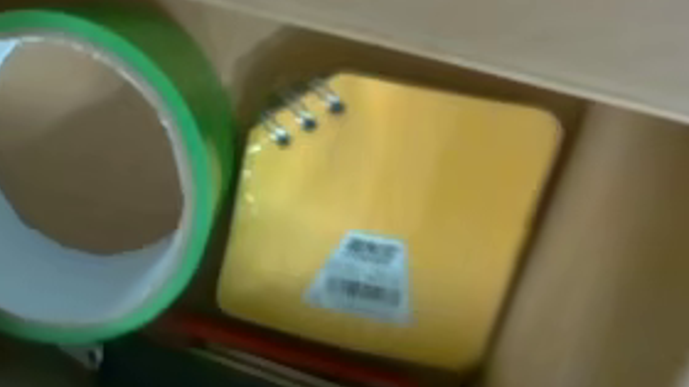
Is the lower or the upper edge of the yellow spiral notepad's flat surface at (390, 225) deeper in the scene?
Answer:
the lower edge
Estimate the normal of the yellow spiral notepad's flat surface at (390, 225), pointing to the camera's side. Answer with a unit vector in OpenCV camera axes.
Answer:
[0.02, 0.34, -0.94]
